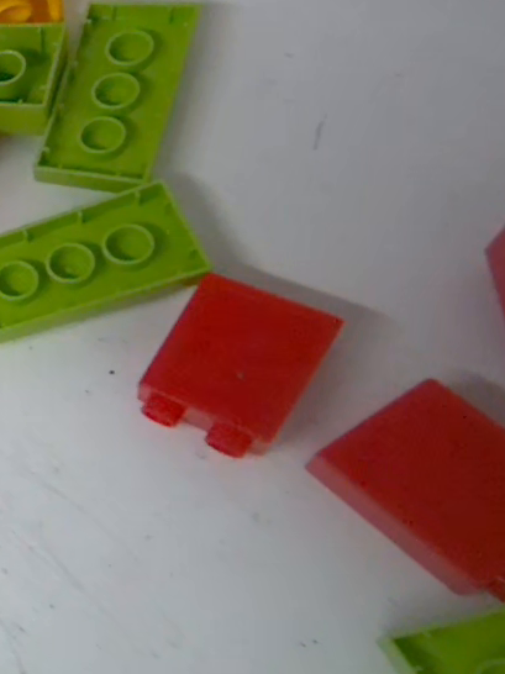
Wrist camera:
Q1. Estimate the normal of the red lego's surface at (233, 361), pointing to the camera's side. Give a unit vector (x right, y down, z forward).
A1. x=0.15, y=-0.33, z=-0.93

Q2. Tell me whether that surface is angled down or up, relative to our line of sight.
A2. Up.

